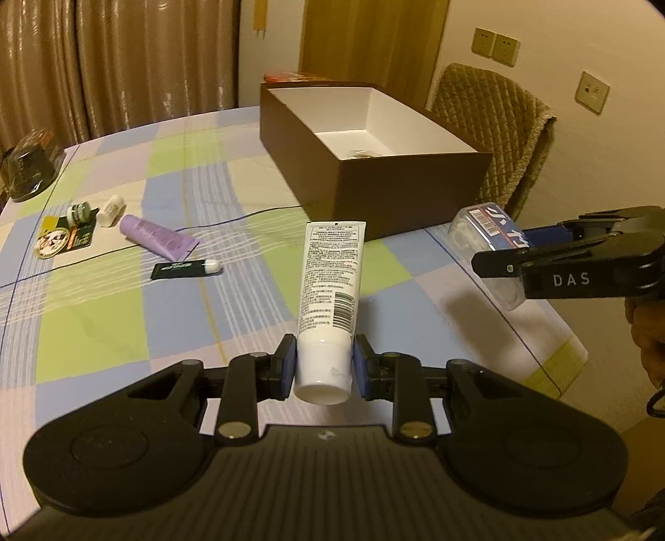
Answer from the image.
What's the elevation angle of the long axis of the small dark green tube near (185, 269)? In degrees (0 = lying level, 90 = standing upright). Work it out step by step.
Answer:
Ends: left (149, 272); right (222, 266)
Axis, right to left (right, down, forward): [-0.99, 0.08, -0.08]
Up: [0.12, -0.67, -0.73]
Result: 6 degrees
